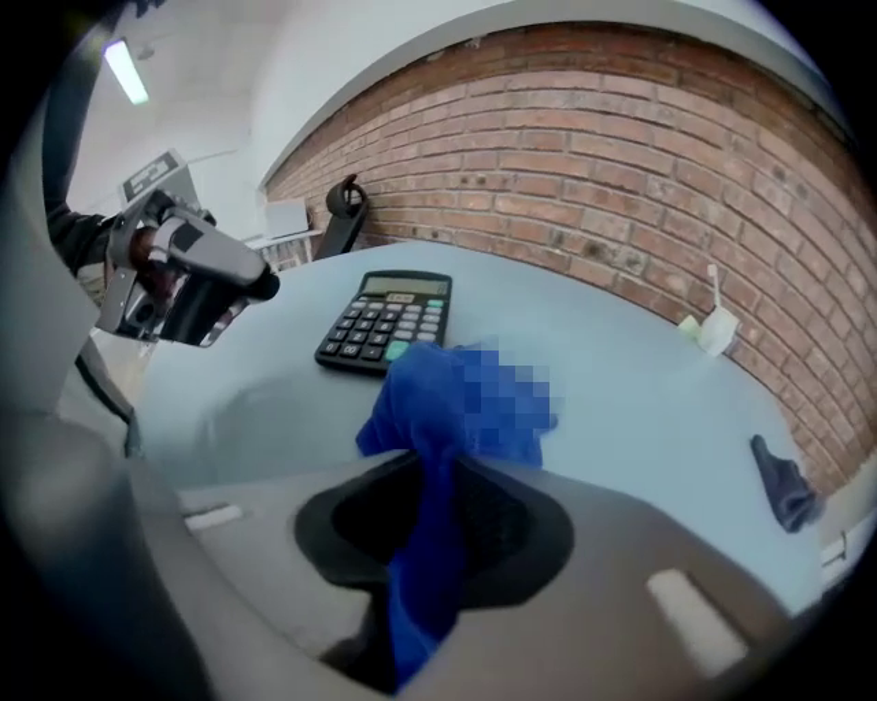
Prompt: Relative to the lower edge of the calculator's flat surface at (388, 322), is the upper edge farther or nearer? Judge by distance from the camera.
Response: Farther

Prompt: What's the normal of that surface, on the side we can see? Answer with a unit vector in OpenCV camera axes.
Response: (-0.01, -0.65, -0.76)

